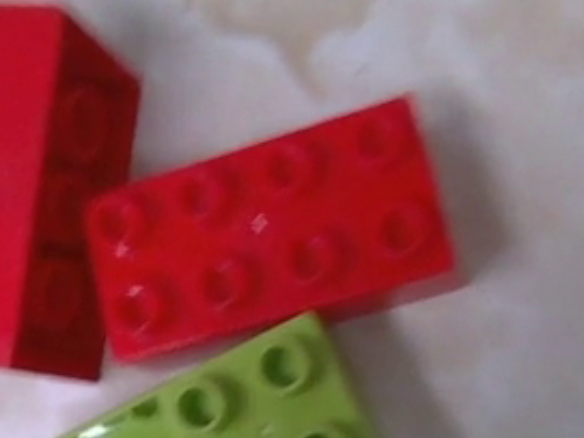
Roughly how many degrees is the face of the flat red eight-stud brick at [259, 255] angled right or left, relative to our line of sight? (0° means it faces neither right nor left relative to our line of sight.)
left by 16 degrees
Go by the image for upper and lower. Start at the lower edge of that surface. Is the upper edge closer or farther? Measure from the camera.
farther
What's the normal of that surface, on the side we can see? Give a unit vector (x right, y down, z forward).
[-0.23, -0.25, -0.94]
